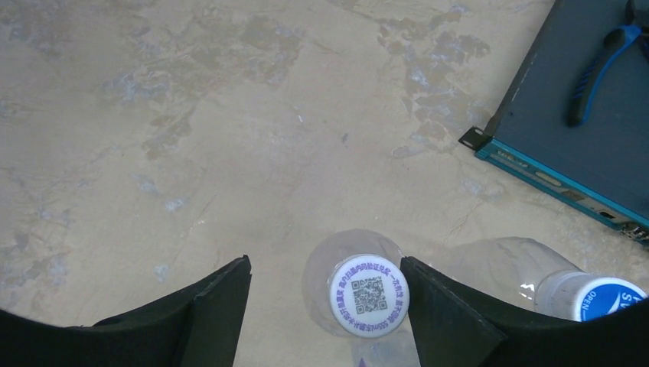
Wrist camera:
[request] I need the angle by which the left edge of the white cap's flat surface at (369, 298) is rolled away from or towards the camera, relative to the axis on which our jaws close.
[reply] Away by 2°.
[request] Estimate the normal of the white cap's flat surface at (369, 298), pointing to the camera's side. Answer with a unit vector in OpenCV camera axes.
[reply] x=-0.03, y=-0.25, z=-0.97
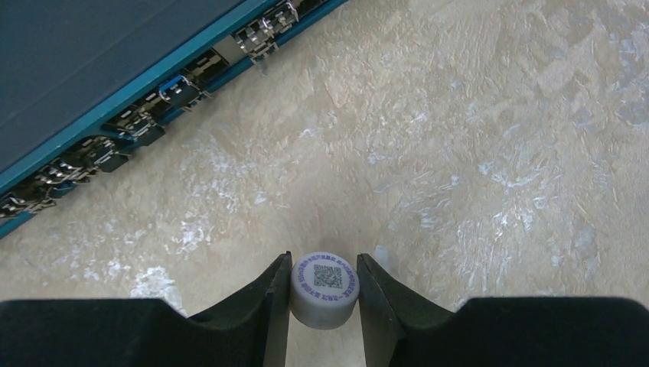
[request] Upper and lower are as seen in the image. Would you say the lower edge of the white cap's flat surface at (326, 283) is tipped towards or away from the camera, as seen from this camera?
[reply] Towards.
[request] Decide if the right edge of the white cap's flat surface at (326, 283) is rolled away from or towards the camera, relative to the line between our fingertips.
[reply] Away.
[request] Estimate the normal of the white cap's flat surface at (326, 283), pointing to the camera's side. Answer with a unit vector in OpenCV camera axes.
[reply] x=0.17, y=-0.79, z=-0.59
